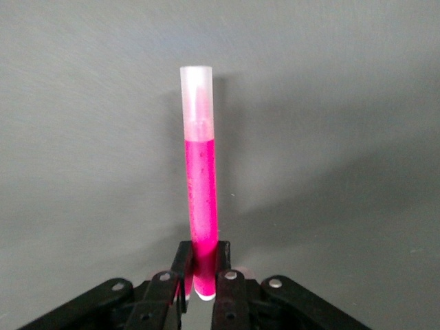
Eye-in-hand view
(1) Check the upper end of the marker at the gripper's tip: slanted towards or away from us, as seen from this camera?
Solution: towards
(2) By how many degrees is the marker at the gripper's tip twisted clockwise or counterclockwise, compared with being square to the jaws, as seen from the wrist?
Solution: 0°
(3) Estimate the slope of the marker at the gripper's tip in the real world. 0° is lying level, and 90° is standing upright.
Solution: 2°
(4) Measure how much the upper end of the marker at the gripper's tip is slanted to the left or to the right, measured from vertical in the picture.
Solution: 3° left
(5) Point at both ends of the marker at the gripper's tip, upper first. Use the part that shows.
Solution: column 196, row 66 and column 207, row 300
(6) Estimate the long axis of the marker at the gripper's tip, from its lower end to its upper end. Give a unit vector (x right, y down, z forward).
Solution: (-0.03, -0.97, -0.24)
